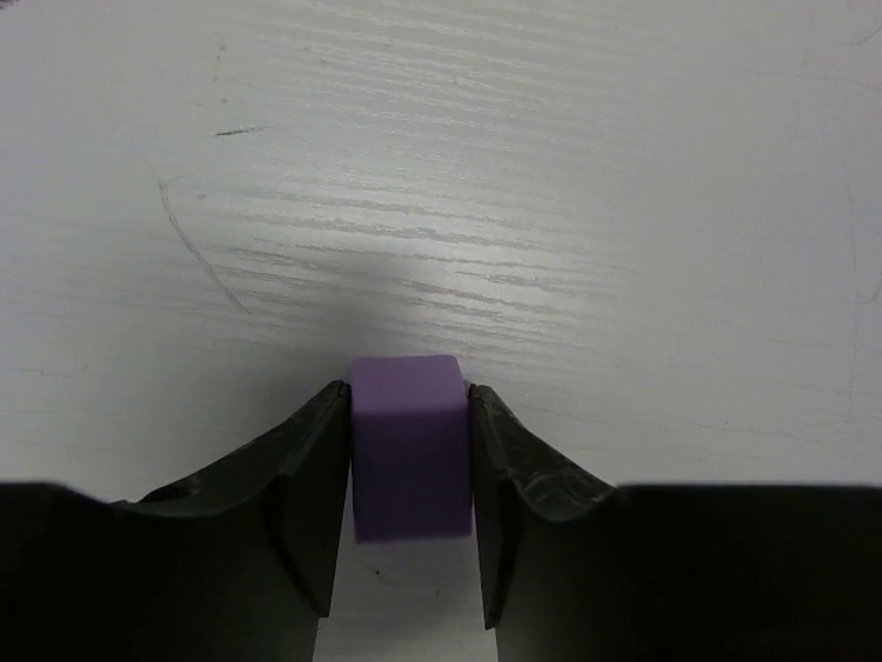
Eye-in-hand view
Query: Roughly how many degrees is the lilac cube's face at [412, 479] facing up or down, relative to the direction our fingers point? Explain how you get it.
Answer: Normal (right, down, forward): [0.10, 0.21, -0.97]
Fingers: [0.00, -0.77, 0.64]
Result: up by 38 degrees
